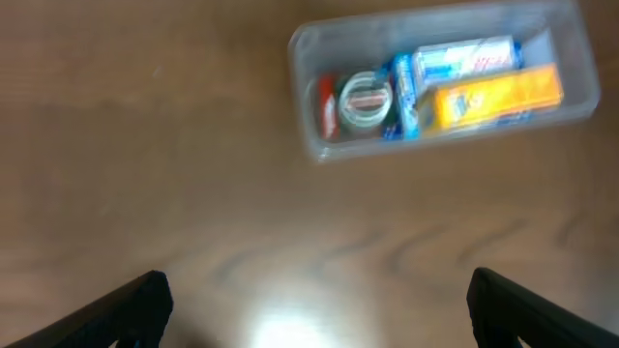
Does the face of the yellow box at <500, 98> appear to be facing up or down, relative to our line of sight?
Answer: Up.
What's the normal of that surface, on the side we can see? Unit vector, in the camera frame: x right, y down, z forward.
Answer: x=0.07, y=-0.07, z=-1.00
